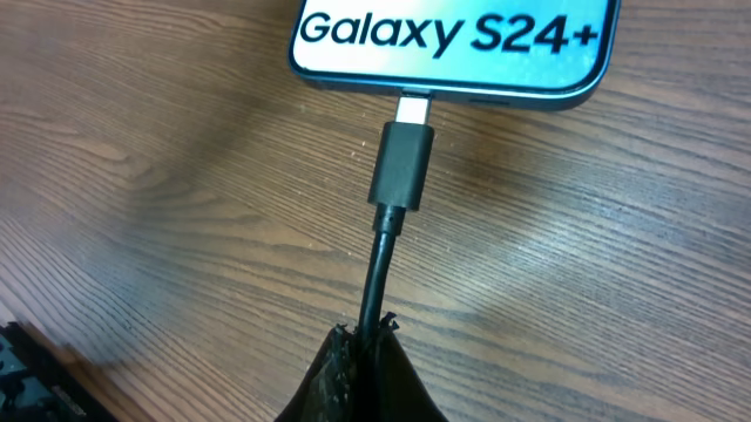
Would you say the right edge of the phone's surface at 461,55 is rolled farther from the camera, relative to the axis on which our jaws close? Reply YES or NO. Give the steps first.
Normal (right, down, forward): (-0.30, -0.11, -0.95)
Line between the fingertips: (1.00, 0.01, 0.00)
Result: NO
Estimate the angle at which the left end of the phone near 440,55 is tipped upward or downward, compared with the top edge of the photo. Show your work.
Ends: left 288,54; right 609,58
Result: Up by 1 degree.
